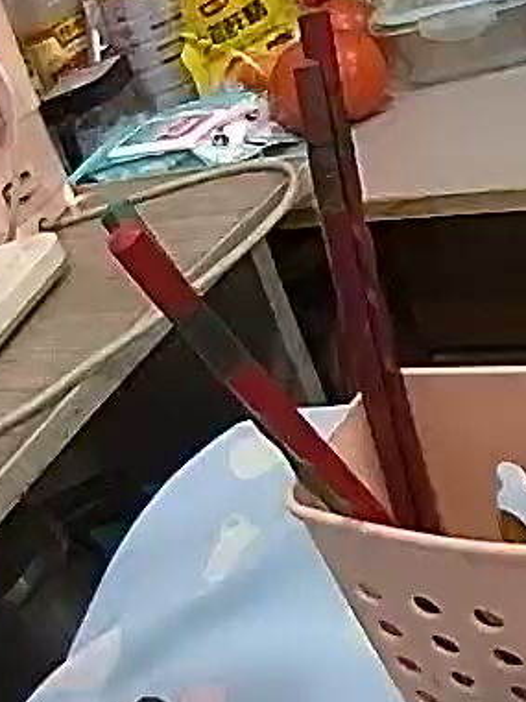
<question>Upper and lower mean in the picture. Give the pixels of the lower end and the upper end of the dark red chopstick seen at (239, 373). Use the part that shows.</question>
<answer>(379, 532) and (107, 209)</answer>
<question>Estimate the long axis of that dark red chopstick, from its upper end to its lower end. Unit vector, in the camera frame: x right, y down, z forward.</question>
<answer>(0.50, 0.59, 0.64)</answer>
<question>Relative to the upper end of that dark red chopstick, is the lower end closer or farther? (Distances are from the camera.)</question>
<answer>Farther</answer>
